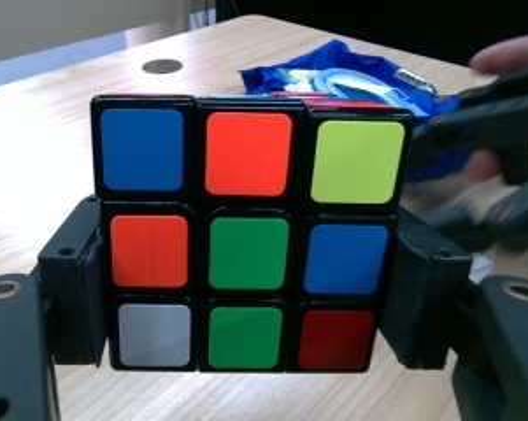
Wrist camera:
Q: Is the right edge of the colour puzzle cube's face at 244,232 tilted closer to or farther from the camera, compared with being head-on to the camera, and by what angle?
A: 5° farther
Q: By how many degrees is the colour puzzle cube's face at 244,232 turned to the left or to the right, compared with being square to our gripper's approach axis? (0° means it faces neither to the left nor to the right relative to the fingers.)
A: 2° left
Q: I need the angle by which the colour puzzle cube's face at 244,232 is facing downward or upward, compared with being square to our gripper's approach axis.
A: 3° up
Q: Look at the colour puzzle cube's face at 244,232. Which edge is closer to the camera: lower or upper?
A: Upper
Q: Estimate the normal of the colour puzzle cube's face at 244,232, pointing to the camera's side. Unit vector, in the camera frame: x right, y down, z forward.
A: [0.13, 0.24, -0.96]
